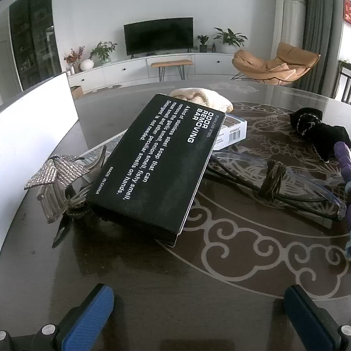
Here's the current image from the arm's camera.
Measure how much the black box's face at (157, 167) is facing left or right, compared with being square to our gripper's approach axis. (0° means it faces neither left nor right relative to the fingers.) right by 7 degrees
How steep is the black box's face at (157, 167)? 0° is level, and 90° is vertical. 21 degrees
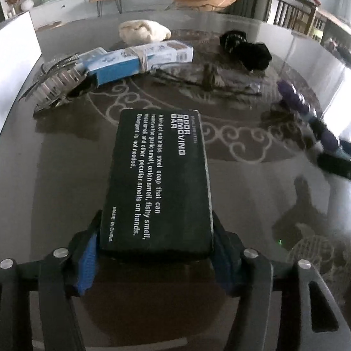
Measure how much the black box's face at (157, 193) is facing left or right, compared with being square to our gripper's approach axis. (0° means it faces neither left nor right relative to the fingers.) right by 2 degrees
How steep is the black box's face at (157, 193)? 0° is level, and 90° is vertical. 5 degrees
